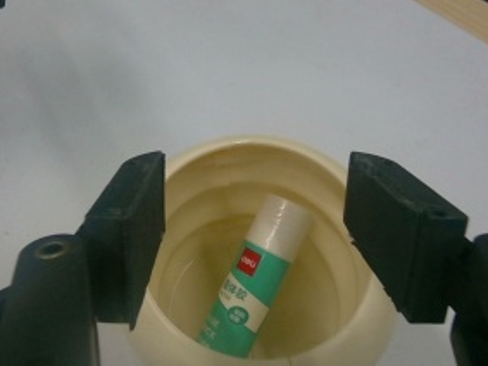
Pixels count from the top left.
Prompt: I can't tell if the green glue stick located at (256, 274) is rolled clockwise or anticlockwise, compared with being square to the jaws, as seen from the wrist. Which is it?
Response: Clockwise.

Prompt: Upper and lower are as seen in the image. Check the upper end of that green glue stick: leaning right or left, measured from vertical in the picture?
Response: Right.

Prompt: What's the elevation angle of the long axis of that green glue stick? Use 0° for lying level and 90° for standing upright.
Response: 21 degrees.

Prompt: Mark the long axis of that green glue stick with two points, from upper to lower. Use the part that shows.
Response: (292, 201) and (217, 353)

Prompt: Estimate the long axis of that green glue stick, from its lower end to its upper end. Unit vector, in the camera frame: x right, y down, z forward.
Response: (0.46, -0.87, 0.16)

